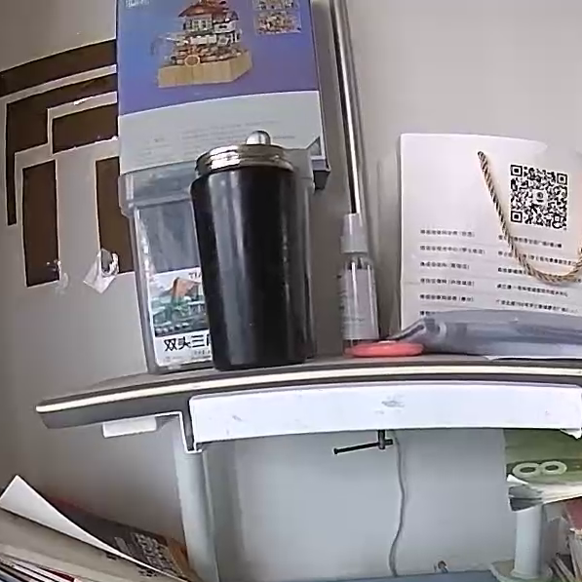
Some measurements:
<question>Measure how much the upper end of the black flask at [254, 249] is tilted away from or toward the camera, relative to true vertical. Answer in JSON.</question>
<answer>{"direction": "toward", "degrees": 1}</answer>
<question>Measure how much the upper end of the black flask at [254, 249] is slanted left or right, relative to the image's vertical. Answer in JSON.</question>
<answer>{"direction": "left", "degrees": 2}</answer>
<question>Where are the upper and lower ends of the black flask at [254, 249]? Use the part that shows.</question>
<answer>[251, 133] and [258, 368]</answer>
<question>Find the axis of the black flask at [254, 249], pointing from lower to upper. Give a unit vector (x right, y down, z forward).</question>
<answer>x=-0.03, y=-1.00, z=0.06</answer>
